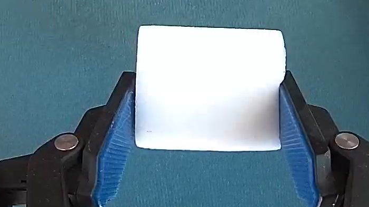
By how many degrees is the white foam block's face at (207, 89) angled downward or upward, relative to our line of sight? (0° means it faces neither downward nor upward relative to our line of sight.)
2 degrees down
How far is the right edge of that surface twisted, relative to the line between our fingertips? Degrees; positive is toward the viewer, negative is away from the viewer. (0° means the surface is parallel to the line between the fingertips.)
-7
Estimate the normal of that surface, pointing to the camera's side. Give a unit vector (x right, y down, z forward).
x=0.06, y=0.08, z=-1.00
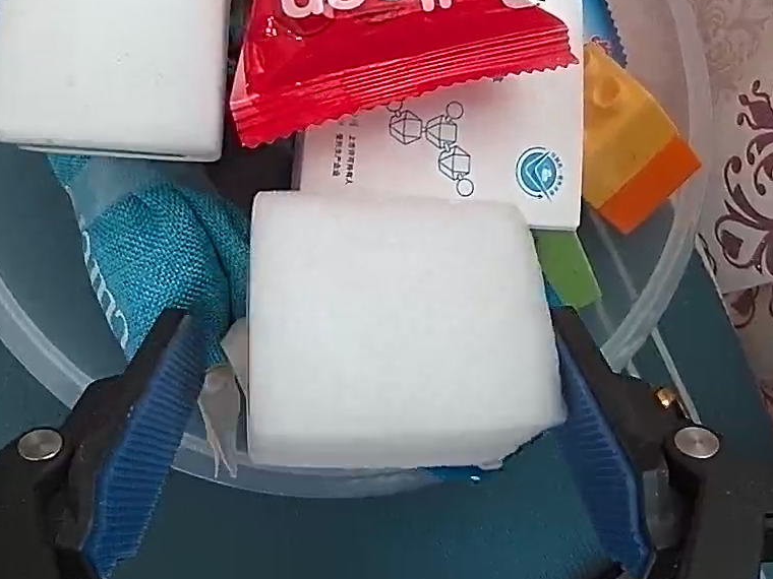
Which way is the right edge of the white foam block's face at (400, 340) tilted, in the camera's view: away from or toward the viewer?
Away
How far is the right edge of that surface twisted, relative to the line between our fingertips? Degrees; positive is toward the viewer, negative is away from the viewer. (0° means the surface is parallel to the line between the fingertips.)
-7
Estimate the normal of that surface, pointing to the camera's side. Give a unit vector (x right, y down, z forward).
x=0.15, y=-0.29, z=-0.95
